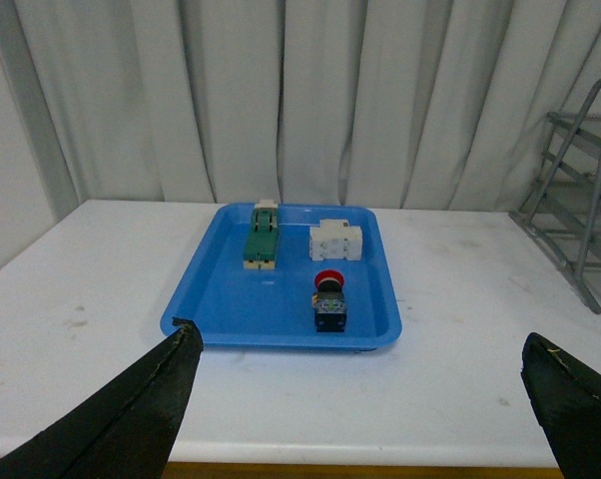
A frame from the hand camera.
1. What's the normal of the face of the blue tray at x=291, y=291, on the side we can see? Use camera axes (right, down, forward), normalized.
x=0.00, y=-0.86, z=-0.52
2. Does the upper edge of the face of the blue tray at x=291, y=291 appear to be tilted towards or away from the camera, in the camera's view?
away
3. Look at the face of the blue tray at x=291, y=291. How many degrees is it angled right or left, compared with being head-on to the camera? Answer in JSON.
{"direction": "left", "degrees": 1}
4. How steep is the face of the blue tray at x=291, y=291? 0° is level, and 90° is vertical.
0 degrees
